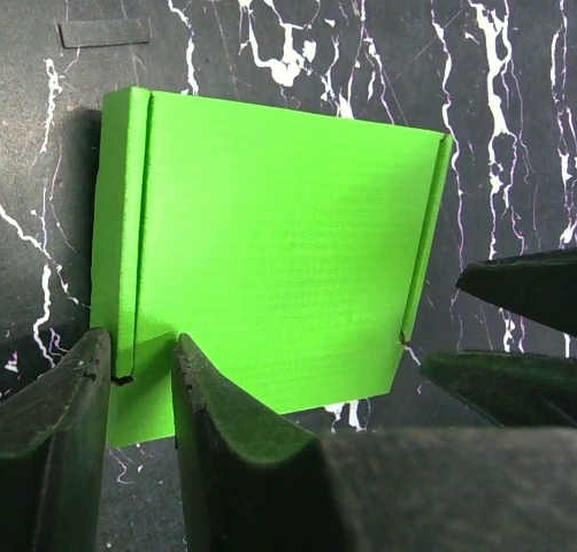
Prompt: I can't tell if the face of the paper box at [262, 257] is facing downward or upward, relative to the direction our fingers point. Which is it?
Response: Up

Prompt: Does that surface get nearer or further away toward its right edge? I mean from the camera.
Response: Further away

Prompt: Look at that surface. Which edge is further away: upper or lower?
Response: Lower

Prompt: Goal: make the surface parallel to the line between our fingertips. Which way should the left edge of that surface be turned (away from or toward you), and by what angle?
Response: Turn it away from me by 24 deg

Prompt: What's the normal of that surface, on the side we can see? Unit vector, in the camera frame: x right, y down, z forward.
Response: [0.64, 0.22, -0.74]

